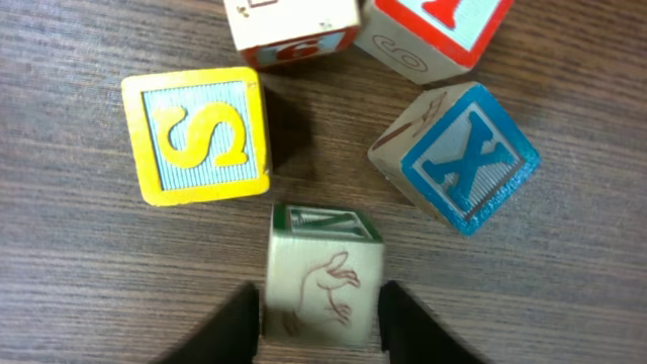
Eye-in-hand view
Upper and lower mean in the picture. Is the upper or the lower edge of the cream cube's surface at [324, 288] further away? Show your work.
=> Normal (right, down, forward): [0.09, 0.12, -0.99]
Result: Lower.
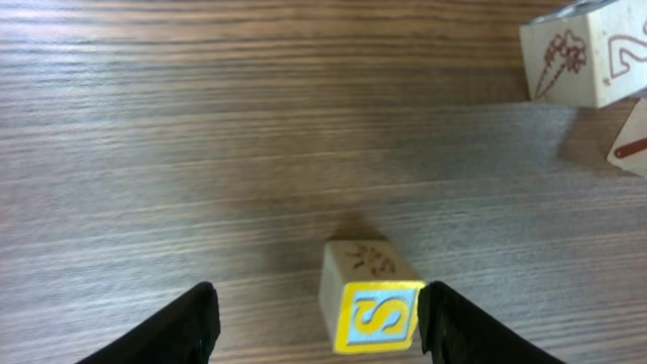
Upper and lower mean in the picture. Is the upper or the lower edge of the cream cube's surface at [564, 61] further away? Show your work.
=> Normal (right, down, forward): [-0.92, 0.40, -0.01]
Result: Lower.
